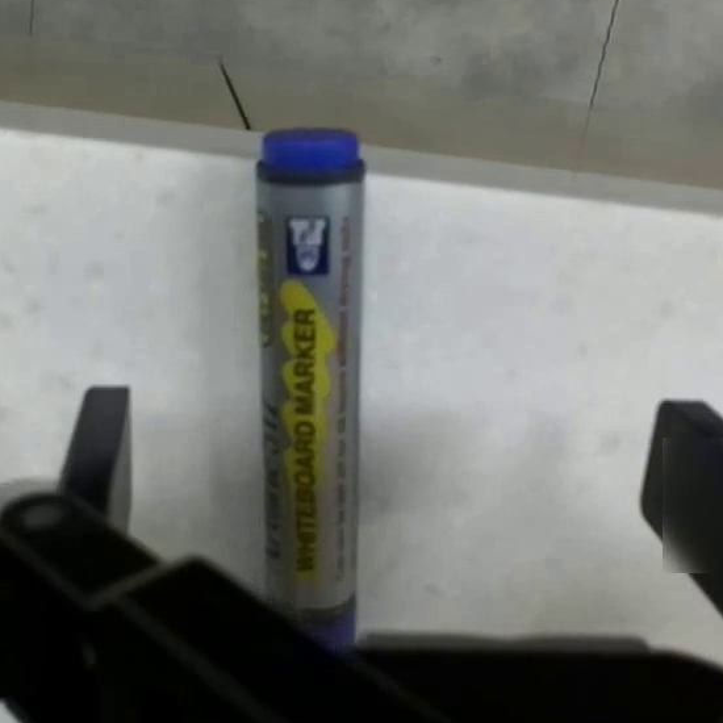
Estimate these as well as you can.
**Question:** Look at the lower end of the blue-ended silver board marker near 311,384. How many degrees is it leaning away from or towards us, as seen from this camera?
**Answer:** away by 24°

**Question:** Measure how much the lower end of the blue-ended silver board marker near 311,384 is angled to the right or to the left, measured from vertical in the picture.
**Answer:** 0°

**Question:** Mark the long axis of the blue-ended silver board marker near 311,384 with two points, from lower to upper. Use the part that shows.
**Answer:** 311,647 and 311,129

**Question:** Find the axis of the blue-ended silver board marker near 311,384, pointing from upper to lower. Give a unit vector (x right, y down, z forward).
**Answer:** [-0.02, 0.93, 0.36]

